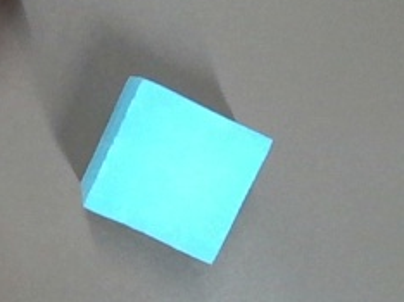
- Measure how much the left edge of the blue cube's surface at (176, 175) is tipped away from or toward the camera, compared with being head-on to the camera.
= toward the camera by 9°
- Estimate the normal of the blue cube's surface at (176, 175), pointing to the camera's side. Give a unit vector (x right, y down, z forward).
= (0.18, 0.11, -0.98)
